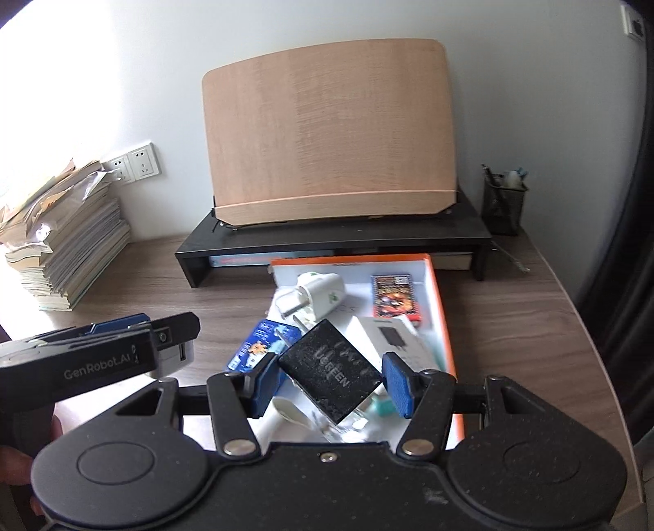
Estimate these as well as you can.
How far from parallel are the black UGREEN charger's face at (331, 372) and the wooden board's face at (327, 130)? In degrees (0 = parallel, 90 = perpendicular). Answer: 45°
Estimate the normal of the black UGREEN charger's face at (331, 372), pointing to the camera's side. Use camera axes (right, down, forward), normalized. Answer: x=-0.05, y=-0.40, z=-0.91
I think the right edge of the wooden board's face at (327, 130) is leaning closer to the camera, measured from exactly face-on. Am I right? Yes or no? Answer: yes
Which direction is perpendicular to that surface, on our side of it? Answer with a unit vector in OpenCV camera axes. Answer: x=-0.17, y=0.36, z=-0.92
